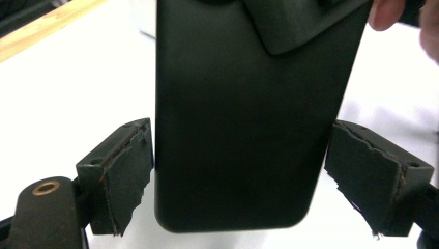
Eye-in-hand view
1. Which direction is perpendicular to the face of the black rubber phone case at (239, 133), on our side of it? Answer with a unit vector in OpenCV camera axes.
(0.09, 0.33, -0.94)
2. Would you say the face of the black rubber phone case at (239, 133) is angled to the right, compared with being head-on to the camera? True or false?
true
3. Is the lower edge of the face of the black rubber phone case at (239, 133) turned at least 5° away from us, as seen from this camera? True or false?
true
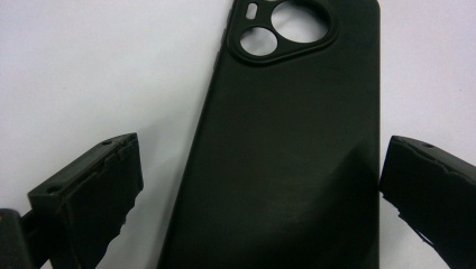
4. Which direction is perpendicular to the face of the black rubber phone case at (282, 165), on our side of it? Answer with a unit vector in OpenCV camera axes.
(0.03, -0.33, -0.94)
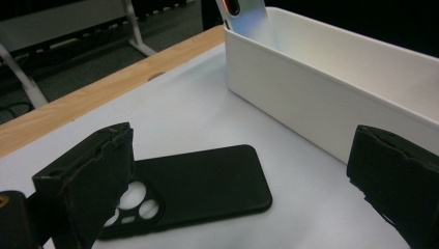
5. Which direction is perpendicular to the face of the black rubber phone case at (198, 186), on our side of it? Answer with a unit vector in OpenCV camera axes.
(0.00, -0.69, -0.73)
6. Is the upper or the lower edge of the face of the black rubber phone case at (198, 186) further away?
the upper edge
